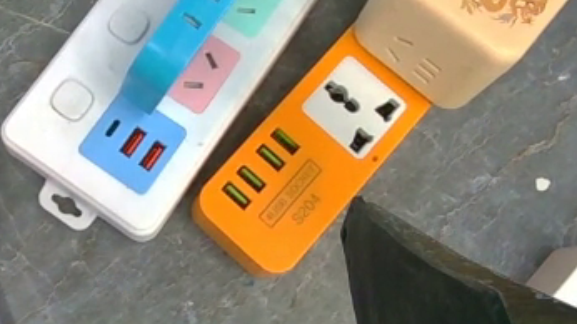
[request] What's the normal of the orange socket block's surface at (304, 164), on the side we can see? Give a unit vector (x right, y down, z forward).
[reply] x=0.21, y=-0.19, z=-0.96
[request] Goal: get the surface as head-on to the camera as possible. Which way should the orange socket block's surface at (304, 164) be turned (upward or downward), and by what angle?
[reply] Turn it down by 11°
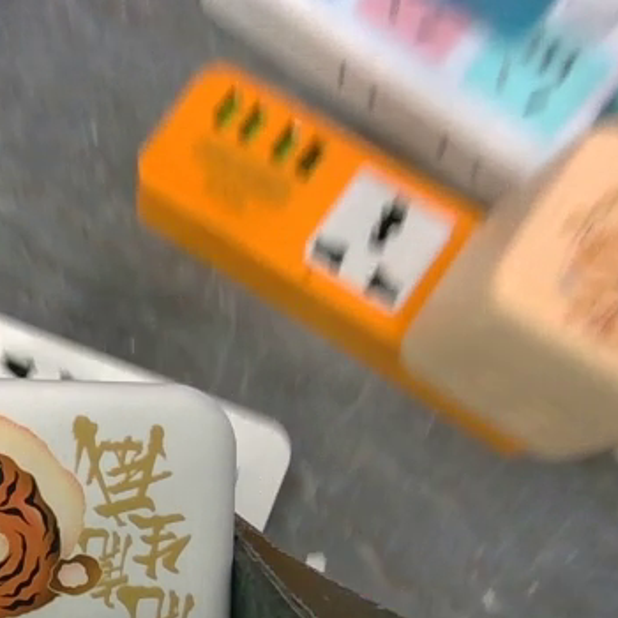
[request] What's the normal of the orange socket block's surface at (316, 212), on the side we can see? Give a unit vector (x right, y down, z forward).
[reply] x=0.20, y=-0.28, z=-0.94
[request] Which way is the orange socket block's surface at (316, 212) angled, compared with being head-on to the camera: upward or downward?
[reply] Up
